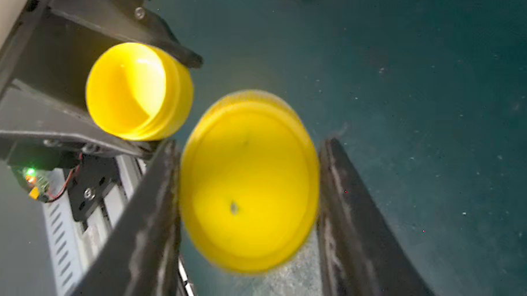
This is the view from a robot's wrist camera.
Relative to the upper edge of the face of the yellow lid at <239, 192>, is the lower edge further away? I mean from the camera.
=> yes
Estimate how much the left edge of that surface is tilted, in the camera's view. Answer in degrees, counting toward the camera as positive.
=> -6
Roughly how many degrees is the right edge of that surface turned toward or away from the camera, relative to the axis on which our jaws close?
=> toward by 5°
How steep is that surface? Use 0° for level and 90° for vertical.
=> 31°
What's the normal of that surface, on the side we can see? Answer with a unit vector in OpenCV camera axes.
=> [-0.04, 0.18, -0.98]
